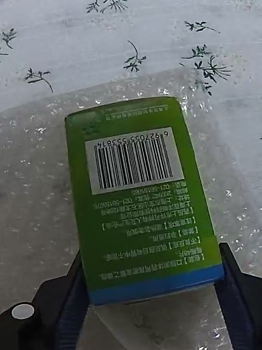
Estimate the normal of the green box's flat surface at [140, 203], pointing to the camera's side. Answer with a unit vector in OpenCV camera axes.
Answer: [-0.02, -0.35, -0.94]
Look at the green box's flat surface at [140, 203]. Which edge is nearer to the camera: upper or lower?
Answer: lower
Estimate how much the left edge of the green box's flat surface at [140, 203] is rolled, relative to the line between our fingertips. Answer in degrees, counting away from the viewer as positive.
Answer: -2
